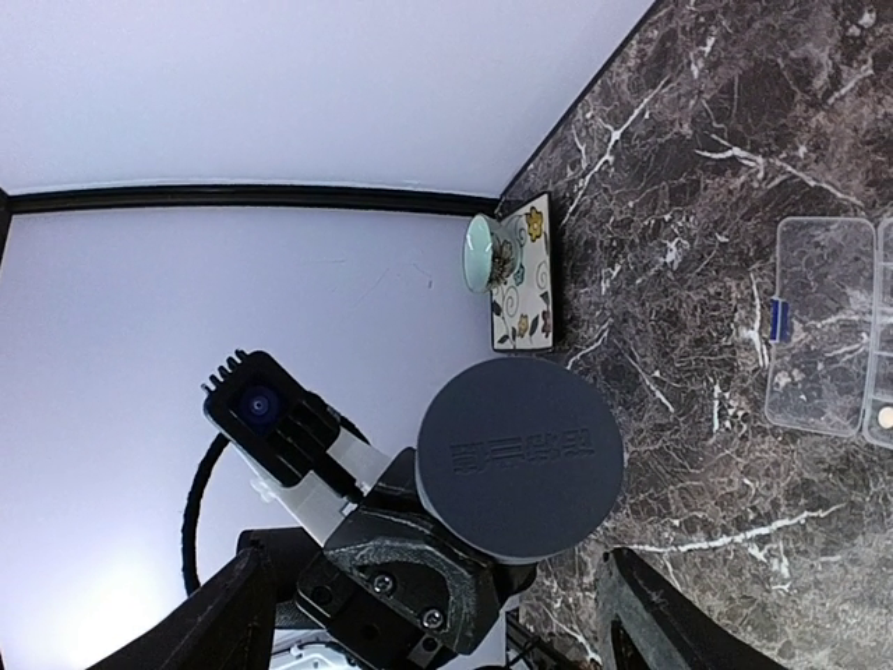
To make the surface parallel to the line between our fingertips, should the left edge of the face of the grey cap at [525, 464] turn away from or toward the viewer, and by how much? 0 deg
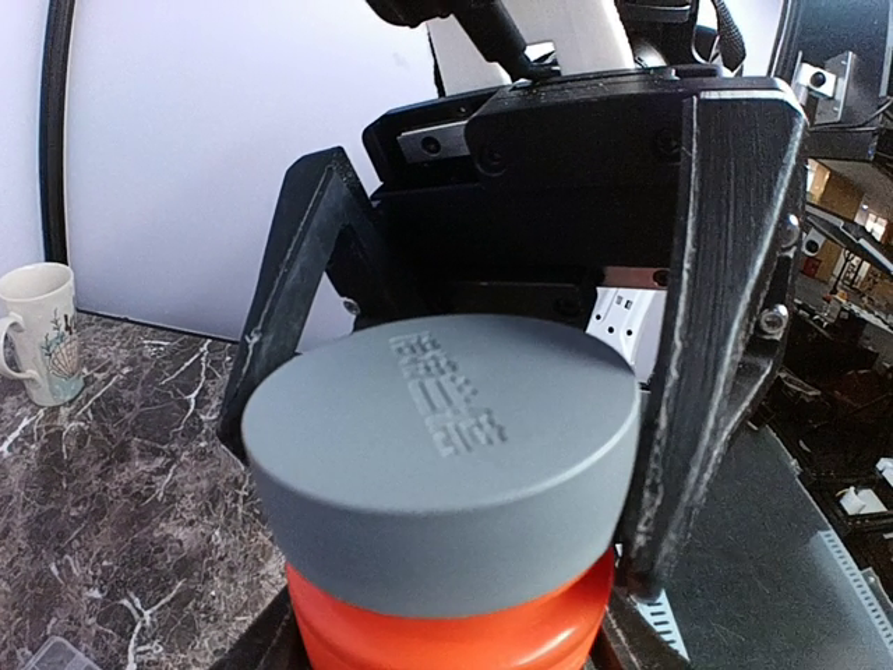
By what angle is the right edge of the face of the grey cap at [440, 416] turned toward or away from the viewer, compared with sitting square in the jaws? 4 deg toward the viewer
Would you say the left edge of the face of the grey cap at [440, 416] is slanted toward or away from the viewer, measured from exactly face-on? Away from the viewer
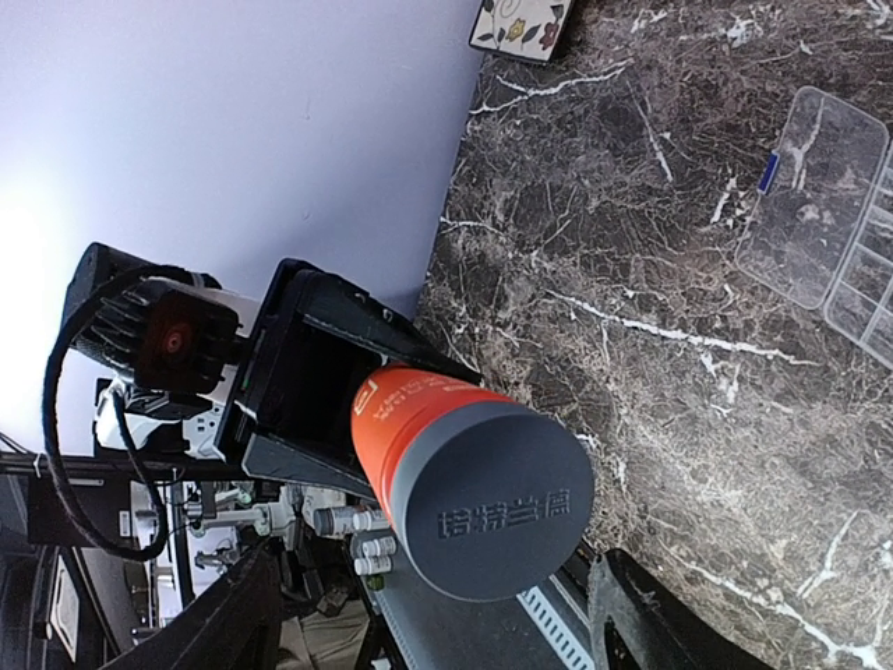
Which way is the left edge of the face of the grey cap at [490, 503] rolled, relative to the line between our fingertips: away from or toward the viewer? Toward the viewer
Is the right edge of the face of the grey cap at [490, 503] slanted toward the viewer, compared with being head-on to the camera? No
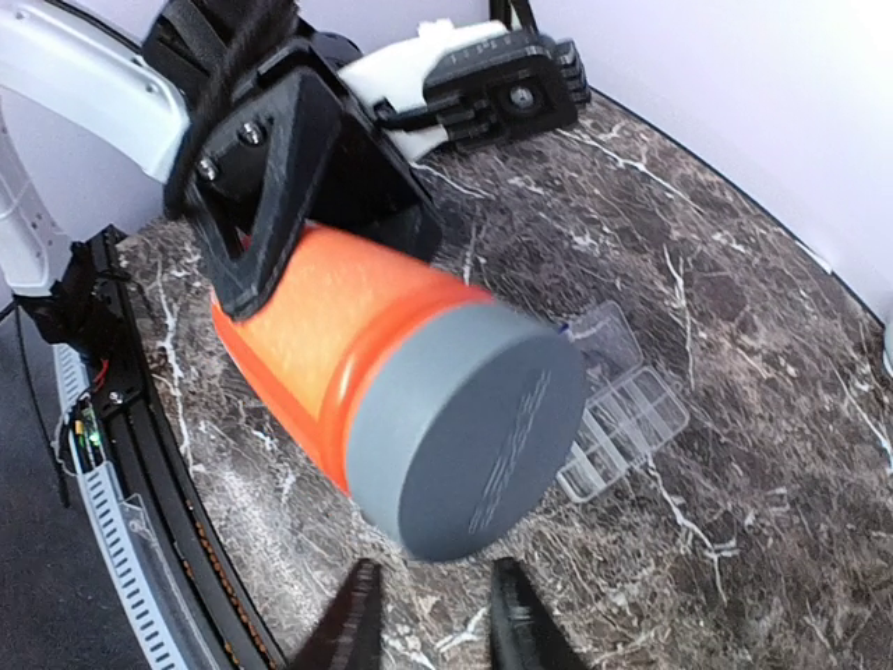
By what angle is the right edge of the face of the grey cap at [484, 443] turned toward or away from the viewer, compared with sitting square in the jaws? 38 deg away from the viewer
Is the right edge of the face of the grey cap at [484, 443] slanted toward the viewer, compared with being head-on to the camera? No
